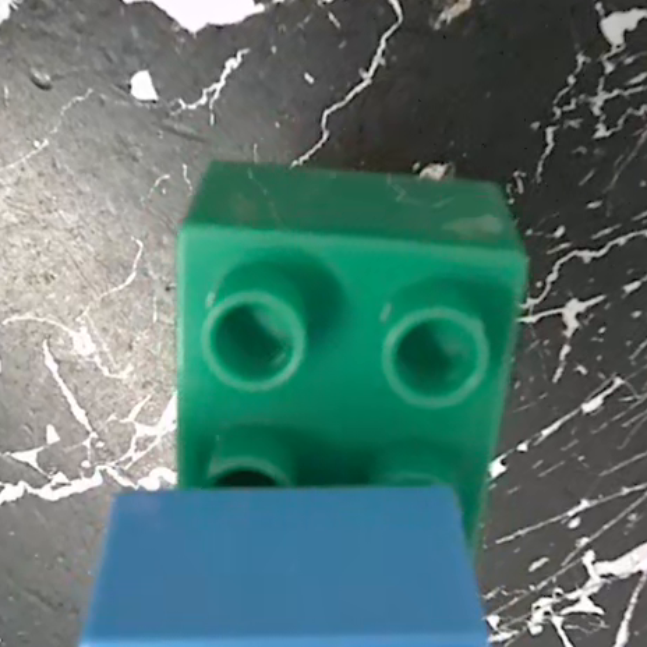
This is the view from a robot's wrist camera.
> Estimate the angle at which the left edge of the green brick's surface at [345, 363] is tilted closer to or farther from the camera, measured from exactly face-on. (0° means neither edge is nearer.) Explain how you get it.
Normal (right, down, forward): [0.02, 0.36, -0.93]
Result: 3 degrees closer
